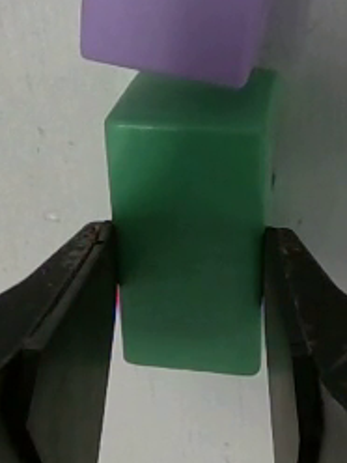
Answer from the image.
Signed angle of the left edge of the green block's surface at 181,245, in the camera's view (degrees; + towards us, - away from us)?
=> -11
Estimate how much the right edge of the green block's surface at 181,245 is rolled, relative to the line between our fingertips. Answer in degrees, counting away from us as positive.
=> -7
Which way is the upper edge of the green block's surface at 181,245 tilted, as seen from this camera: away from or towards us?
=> towards us
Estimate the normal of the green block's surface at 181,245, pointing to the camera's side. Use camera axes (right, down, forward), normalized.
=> (-0.18, 0.52, -0.84)
